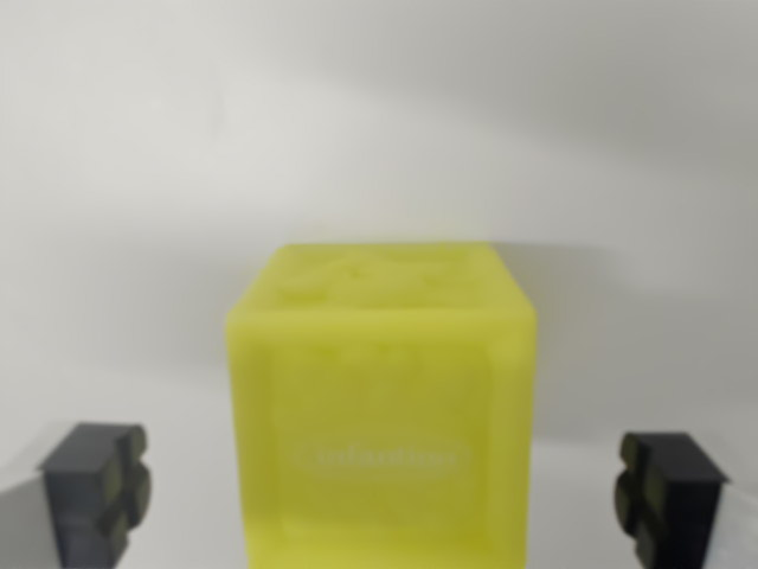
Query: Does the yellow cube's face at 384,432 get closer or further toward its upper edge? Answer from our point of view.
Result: Closer
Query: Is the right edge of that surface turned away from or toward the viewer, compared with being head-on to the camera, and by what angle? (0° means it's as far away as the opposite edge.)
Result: 1° away from the viewer
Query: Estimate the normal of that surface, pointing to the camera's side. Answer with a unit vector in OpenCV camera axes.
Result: x=0.00, y=0.24, z=-0.97
